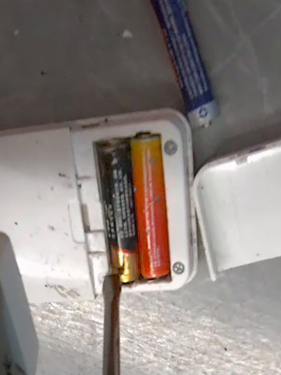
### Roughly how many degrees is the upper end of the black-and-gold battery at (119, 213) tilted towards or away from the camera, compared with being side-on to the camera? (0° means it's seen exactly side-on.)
13 deg towards.

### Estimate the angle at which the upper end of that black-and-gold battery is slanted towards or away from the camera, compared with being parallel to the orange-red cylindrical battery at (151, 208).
2 deg away.

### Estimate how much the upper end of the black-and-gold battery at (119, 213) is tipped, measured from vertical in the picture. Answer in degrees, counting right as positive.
-6

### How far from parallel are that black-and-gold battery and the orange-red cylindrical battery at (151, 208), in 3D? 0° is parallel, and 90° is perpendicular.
2 deg.

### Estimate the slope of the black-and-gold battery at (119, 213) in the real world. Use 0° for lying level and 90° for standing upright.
0 deg.

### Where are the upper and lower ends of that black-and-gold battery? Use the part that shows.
(111, 138) and (127, 283)

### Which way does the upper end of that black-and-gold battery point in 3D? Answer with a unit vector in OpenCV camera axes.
[-0.11, -0.98, -0.18]

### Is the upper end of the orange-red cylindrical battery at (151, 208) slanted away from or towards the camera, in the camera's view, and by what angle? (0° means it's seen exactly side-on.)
14 deg towards.

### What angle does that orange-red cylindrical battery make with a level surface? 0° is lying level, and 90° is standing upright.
2 deg.

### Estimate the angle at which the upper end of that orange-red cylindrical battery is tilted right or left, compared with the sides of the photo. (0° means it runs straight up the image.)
4 deg left.

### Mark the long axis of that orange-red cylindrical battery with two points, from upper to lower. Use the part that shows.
(145, 132) and (155, 279)

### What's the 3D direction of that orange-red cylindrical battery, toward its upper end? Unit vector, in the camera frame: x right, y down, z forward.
[-0.09, -0.97, -0.21]

